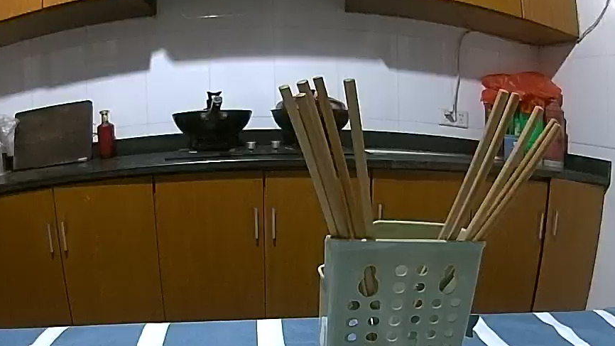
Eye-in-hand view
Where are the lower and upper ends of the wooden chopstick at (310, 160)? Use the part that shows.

(334, 236) and (283, 85)

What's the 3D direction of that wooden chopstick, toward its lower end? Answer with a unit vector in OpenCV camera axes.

[0.28, 0.85, 0.45]

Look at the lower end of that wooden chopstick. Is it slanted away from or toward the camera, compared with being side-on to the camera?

Away from the camera.

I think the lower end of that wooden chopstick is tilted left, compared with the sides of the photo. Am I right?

No.

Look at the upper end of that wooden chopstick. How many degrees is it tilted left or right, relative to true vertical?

Left by 19 deg.

